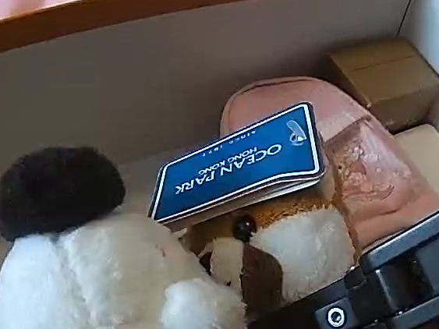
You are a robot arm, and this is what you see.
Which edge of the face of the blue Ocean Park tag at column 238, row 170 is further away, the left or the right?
Left

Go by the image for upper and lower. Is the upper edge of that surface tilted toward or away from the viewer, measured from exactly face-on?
Away

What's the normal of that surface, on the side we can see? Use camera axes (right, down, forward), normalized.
x=-0.50, y=-0.56, z=-0.66

